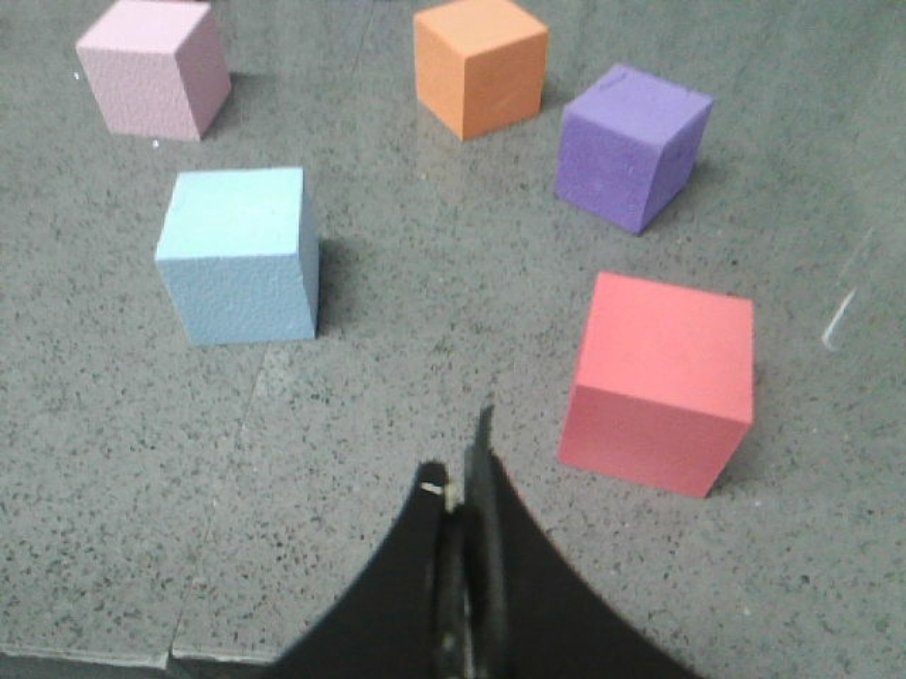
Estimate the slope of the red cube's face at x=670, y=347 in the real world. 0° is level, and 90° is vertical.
0 deg
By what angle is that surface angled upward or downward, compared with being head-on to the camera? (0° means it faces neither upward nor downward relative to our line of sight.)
up by 40 deg
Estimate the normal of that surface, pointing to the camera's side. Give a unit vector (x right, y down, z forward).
x=0.02, y=-0.63, z=-0.78
